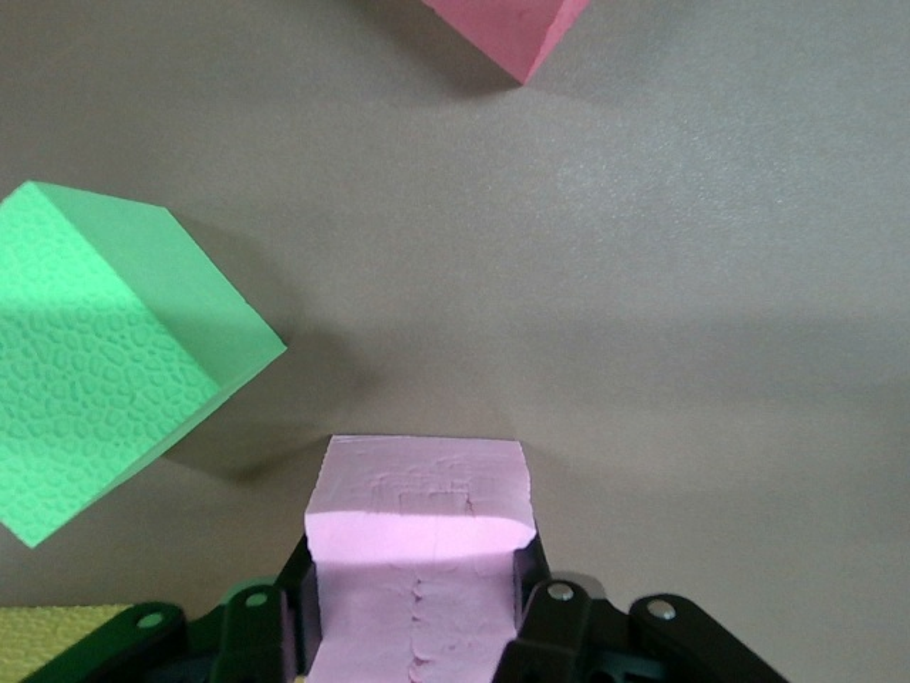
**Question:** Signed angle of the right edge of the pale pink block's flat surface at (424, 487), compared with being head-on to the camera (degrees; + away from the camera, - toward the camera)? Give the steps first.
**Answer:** Normal (right, down, forward): [0.04, -0.99, -0.15]
Result: 4

